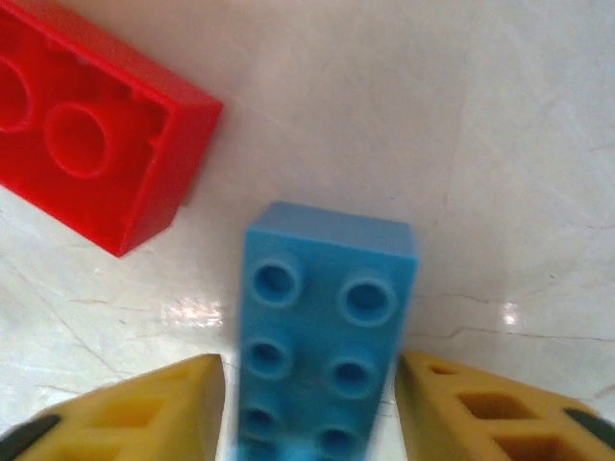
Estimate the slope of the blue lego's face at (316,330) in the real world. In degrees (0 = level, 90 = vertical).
2°

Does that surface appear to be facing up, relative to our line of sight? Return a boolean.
False

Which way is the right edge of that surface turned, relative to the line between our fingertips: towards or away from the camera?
Towards

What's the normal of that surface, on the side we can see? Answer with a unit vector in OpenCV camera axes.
[-0.16, 0.34, -0.93]

